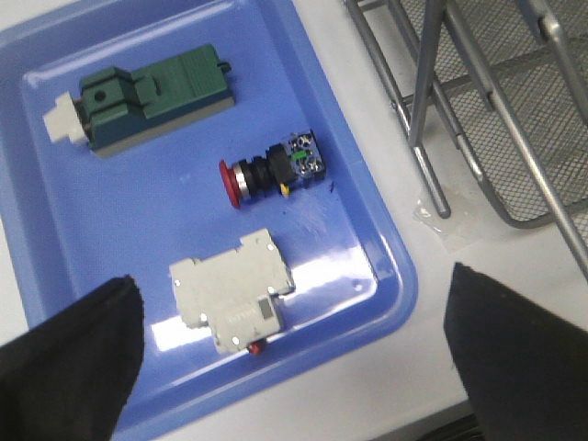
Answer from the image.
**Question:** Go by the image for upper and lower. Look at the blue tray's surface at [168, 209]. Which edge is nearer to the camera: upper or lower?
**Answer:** Lower.

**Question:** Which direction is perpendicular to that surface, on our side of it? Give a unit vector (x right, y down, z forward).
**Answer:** [-0.06, -0.20, -0.98]

